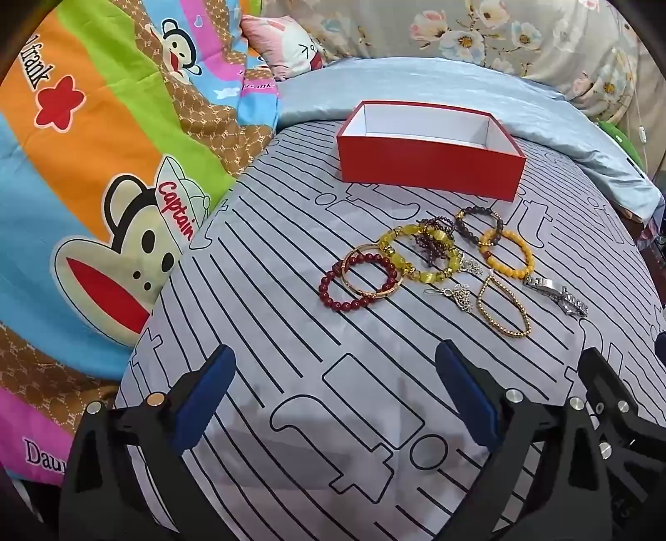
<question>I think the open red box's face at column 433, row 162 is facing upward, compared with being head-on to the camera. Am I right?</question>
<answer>No</answer>
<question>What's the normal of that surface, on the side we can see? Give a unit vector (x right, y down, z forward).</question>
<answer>(-0.26, 0.79, -0.56)</answer>
